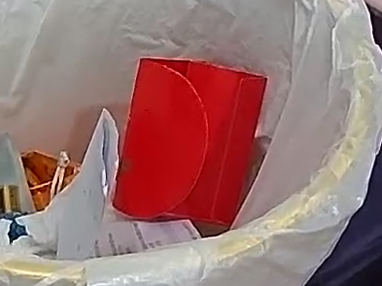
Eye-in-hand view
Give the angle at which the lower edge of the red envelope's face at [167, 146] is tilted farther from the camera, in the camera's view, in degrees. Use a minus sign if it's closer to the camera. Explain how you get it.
Normal (right, down, forward): (-0.27, 0.16, -0.95)
Result: 10
